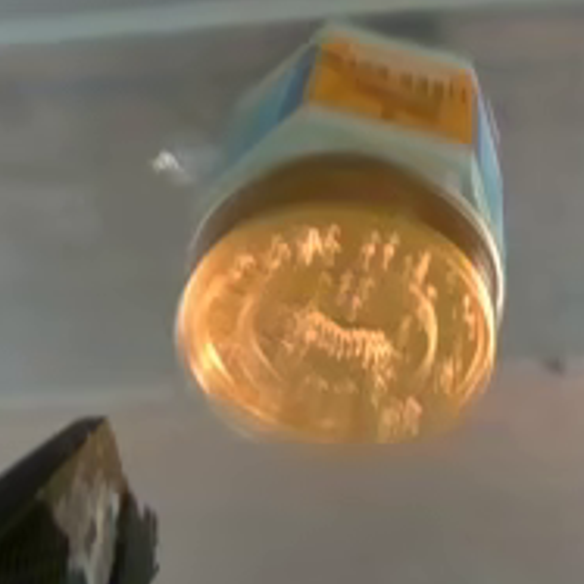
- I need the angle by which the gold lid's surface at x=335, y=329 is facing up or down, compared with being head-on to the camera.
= 39 deg down
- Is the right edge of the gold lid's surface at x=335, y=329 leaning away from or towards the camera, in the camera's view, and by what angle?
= 7 deg towards
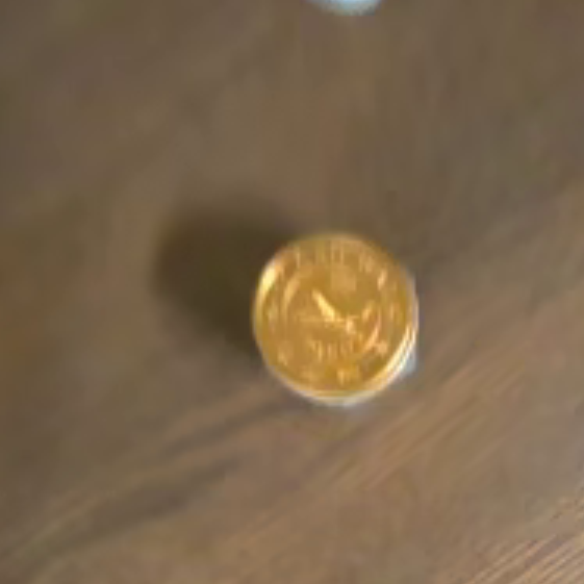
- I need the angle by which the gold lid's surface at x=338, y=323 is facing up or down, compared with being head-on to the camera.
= 5 deg up
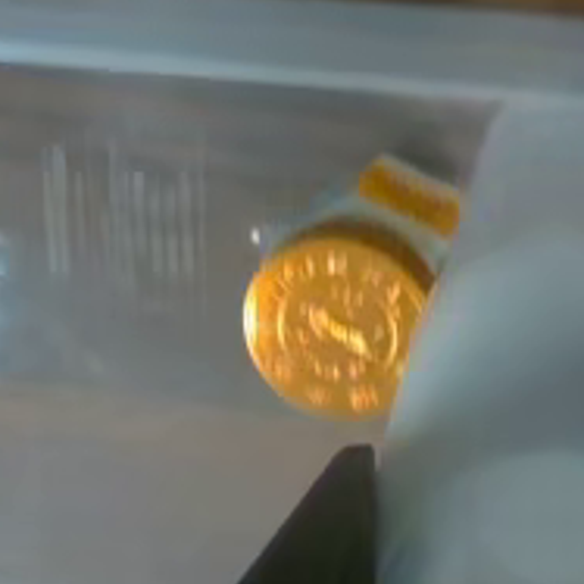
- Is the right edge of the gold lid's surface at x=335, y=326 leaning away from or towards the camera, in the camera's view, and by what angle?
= 18 deg towards
